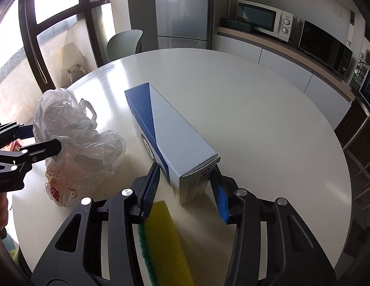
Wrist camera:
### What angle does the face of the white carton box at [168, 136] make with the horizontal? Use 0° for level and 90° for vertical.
1°

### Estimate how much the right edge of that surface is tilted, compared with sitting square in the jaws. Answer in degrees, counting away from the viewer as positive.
-2

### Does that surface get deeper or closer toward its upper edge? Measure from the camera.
deeper

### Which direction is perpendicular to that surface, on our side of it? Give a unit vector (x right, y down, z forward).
(-0.03, -0.58, -0.81)

